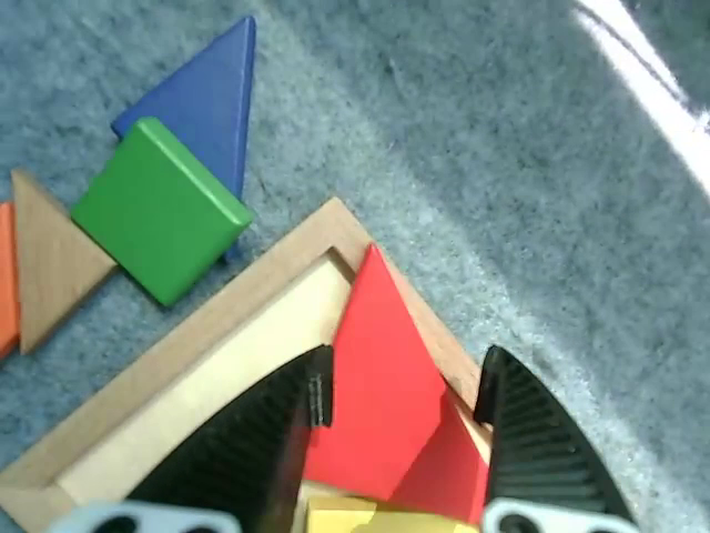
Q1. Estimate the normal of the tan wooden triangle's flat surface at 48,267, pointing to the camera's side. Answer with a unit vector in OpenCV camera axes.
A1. (0.11, 0.07, -0.99)

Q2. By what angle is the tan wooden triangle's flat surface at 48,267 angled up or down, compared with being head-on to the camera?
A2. 4° down

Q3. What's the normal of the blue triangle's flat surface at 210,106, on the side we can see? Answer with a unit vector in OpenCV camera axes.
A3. (0.10, 0.06, -0.99)

